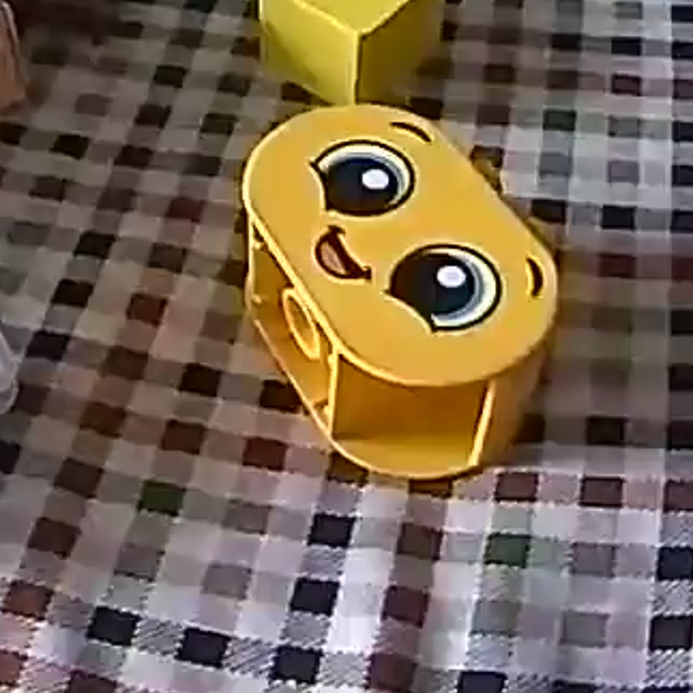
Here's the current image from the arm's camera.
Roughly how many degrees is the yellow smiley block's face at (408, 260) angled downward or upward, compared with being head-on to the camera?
38° upward.
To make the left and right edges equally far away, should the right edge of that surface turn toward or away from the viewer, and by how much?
Turn it 4° toward the viewer.
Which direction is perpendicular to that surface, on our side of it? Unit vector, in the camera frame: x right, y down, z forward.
(0.02, -0.56, -0.83)
